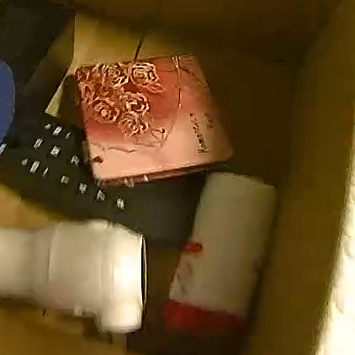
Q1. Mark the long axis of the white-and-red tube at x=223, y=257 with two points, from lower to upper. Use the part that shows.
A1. x=199, y=338 and x=245, y=175

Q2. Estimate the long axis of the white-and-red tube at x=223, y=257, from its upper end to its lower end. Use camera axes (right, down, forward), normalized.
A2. [-0.29, 0.90, -0.32]

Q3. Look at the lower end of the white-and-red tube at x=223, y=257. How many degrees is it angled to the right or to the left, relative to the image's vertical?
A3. 16 degrees left

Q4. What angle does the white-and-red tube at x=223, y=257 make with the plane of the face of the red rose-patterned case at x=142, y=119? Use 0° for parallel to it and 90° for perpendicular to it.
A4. 5 degrees

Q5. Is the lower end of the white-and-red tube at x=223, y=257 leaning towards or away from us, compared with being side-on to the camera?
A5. Towards

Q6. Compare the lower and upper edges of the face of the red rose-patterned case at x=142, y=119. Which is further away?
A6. Upper

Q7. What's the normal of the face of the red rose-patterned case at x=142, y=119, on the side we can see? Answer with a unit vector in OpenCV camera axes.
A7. [0.12, -0.39, -0.91]

